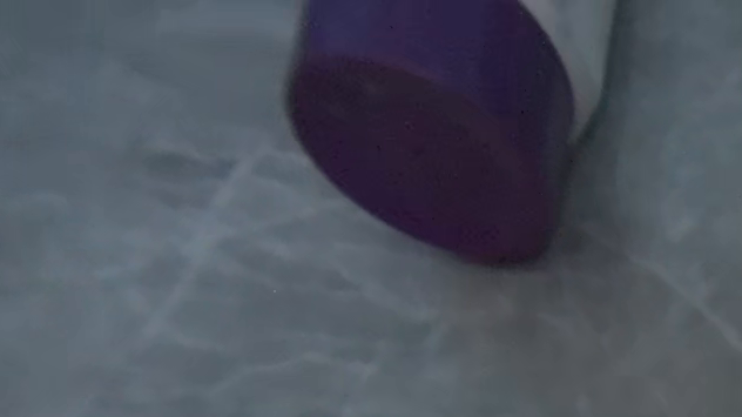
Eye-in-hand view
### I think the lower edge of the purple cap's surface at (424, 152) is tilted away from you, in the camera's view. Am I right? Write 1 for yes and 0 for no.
1

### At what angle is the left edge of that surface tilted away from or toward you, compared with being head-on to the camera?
17 deg away

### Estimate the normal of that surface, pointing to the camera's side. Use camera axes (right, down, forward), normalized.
(-0.25, 0.64, -0.73)

